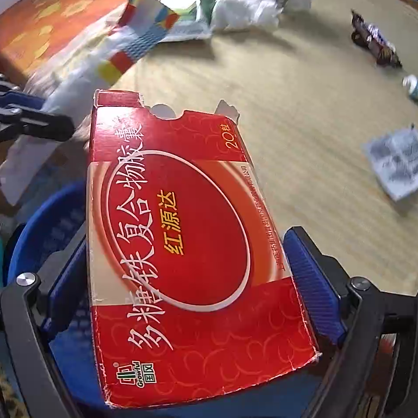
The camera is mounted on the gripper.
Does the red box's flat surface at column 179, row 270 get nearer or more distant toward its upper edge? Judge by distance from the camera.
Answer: More distant.
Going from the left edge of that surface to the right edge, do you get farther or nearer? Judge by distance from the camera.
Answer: Farther.
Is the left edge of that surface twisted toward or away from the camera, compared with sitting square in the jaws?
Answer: Toward.
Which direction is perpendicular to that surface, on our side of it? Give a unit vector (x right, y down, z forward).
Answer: [0.26, -0.50, -0.82]
